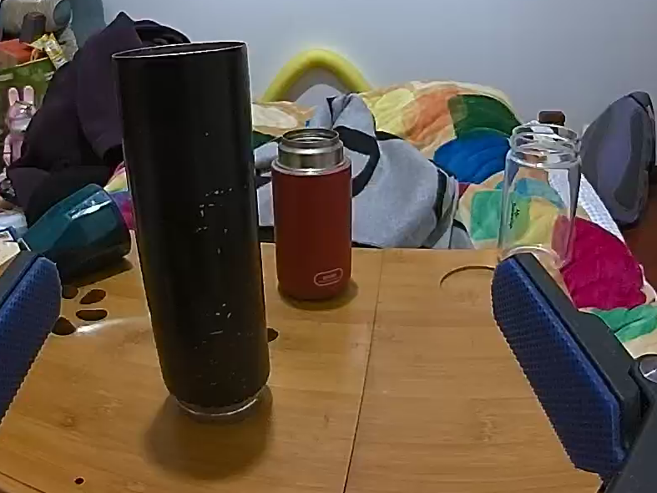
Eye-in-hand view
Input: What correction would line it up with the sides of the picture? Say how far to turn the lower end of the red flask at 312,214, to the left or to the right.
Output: Turn it to the right by 1 degree
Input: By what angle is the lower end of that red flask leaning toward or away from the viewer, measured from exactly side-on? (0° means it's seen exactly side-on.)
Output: Away from the viewer by 19 degrees
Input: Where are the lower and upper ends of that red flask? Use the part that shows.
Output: 310,300 and 313,128
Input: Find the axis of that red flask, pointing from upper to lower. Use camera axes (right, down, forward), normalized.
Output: (-0.02, 0.92, 0.38)
